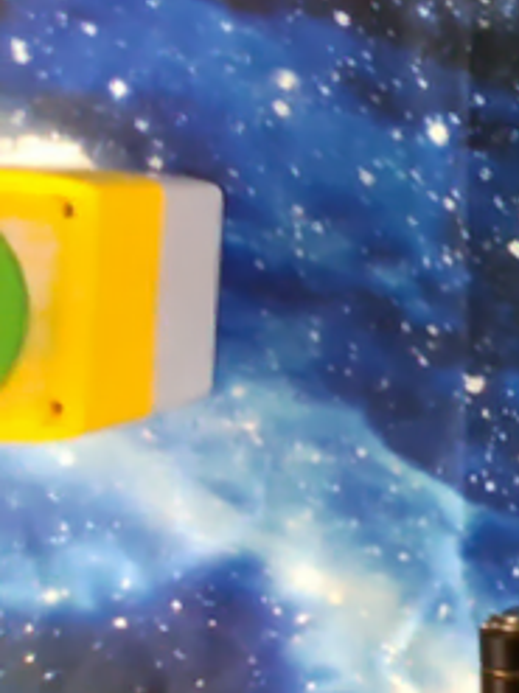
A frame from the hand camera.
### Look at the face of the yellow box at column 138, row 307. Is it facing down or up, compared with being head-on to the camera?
Down.

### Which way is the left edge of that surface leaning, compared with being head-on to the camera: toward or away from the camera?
Toward the camera.

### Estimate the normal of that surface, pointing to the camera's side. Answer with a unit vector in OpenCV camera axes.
x=0.88, y=0.09, z=-0.46

